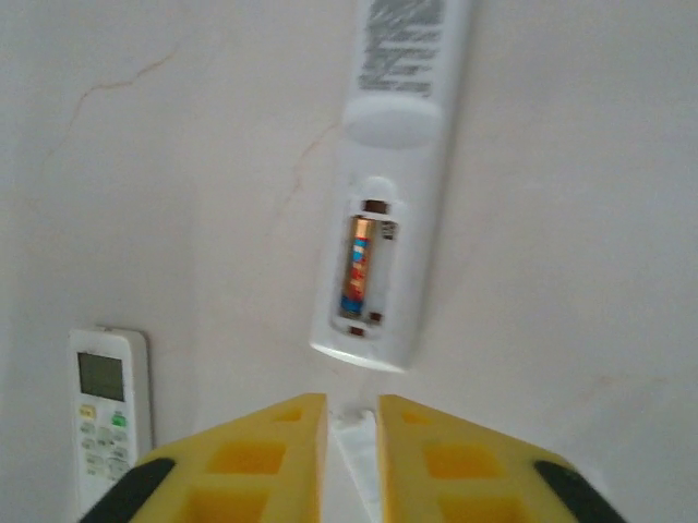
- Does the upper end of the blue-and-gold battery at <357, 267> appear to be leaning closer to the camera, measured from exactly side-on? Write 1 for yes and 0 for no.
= 1
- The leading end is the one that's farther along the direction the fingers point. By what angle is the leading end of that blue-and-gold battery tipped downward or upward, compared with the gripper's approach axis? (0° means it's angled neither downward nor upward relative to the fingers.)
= Up by 71°
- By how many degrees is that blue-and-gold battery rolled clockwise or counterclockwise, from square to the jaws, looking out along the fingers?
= CW by 7°
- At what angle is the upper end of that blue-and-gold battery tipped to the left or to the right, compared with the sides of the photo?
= Right by 7°
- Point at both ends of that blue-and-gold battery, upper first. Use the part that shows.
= <363, 217> and <351, 317>
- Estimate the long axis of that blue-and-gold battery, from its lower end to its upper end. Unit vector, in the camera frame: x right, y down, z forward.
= [0.12, -0.98, -0.13]
